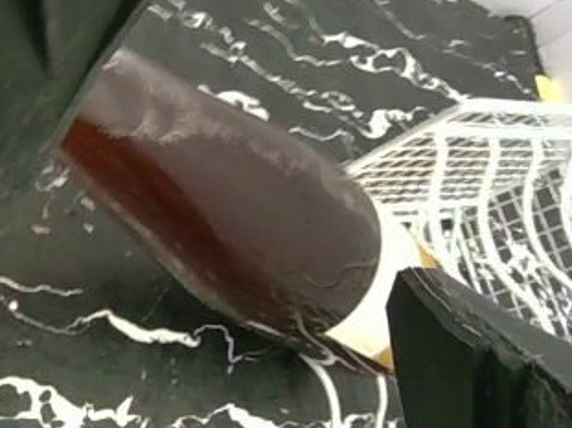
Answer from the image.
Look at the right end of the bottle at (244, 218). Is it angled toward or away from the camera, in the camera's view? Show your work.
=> Ends: right (411, 346); left (82, 93)
Axis, left to right (right, down, forward): (0.63, 0.51, 0.58)
Result: away from the camera
